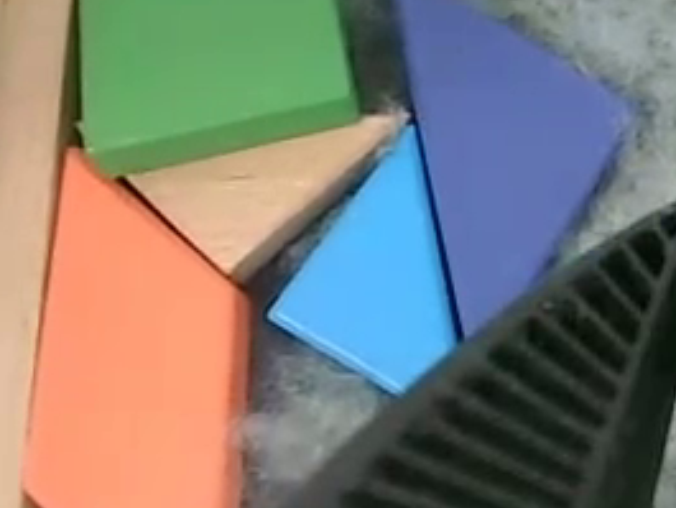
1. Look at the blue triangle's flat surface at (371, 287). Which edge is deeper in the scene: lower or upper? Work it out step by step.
Normal (right, down, forward): x=-0.13, y=-0.17, z=-0.98
Result: The upper edge
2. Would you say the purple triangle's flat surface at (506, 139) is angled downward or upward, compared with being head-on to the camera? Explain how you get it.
Normal (right, down, forward): x=-0.15, y=-0.18, z=-0.97
Result: Upward
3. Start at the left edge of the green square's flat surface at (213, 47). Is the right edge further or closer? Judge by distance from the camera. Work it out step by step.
Normal (right, down, forward): x=-0.14, y=-0.30, z=-0.94
Result: Closer
